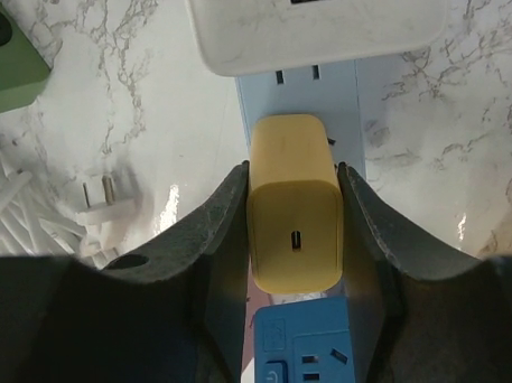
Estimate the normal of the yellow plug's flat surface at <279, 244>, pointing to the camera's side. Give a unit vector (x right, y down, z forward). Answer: (-0.06, 0.46, -0.88)
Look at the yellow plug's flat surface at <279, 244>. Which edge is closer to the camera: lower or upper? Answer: the upper edge
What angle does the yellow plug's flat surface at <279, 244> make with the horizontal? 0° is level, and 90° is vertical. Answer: 26 degrees
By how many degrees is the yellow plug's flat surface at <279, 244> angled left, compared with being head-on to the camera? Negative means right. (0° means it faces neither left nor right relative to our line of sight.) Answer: 1
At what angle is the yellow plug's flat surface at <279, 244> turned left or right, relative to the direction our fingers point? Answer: 2 degrees right
